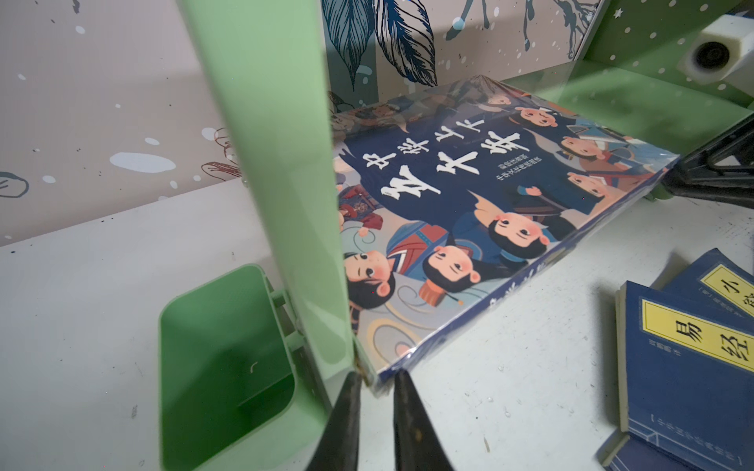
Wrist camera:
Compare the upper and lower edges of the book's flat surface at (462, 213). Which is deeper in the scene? The upper edge.
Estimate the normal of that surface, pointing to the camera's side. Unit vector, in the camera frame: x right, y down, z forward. (-0.02, -0.68, -0.73)
